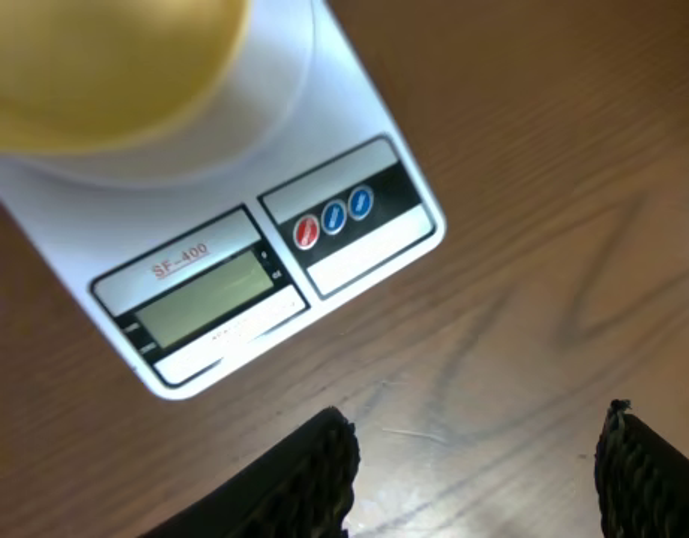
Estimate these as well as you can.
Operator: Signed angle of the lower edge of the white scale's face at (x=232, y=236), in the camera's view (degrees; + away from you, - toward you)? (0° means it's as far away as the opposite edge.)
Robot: 0
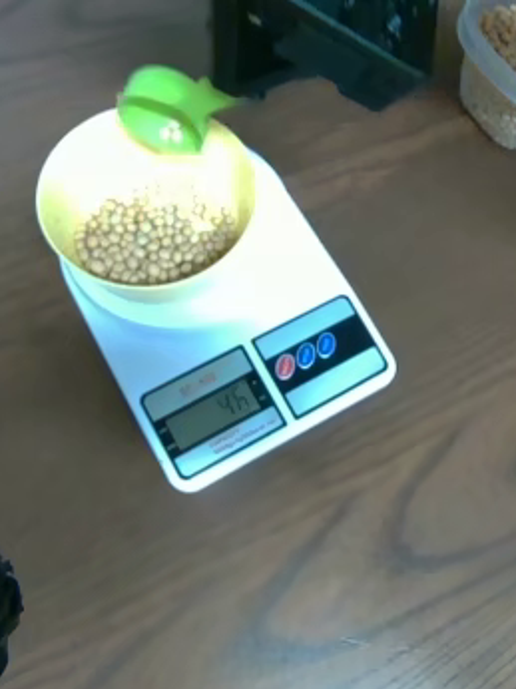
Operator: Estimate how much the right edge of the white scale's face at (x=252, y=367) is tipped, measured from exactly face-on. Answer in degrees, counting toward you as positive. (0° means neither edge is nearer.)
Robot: -2
